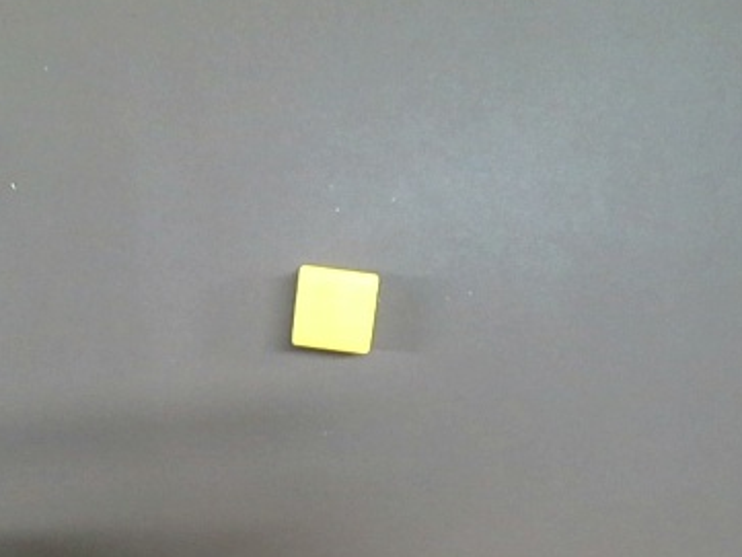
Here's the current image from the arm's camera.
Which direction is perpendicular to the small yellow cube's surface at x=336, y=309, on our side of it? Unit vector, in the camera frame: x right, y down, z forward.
x=0.11, y=0.03, z=-0.99
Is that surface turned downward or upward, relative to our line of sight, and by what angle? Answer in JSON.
{"direction": "down", "degrees": 4}
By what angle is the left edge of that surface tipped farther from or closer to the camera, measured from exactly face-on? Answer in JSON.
{"direction": "closer", "degrees": 4}
